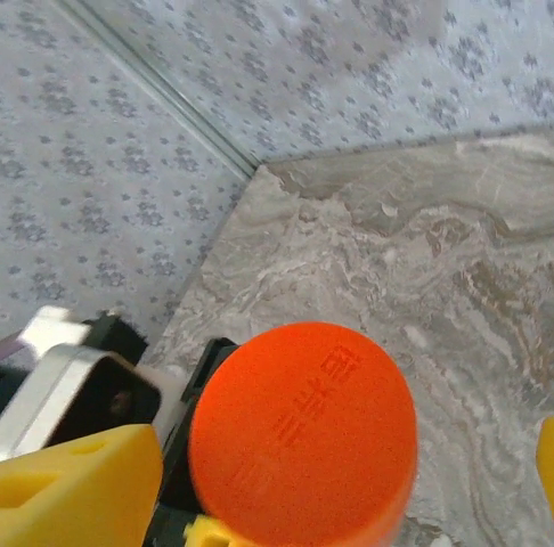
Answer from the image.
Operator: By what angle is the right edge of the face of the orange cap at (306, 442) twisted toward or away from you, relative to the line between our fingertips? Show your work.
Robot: Normal (right, down, forward): (-0.19, -0.57, -0.80)
Line between the fingertips: (0.99, -0.02, -0.15)
Result: toward by 3°
